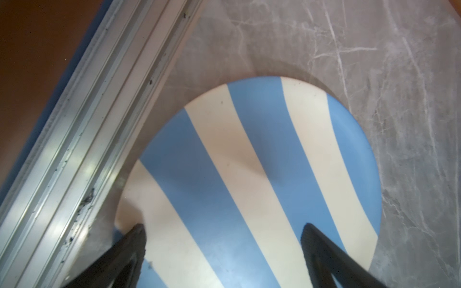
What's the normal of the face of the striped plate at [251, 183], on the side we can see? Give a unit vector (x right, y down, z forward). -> (0.27, 0.12, -0.95)
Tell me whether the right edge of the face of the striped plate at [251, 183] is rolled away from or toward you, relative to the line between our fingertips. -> Away from me
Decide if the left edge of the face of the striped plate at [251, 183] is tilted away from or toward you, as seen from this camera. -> Toward me
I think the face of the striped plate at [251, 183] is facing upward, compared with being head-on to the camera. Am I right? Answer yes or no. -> No
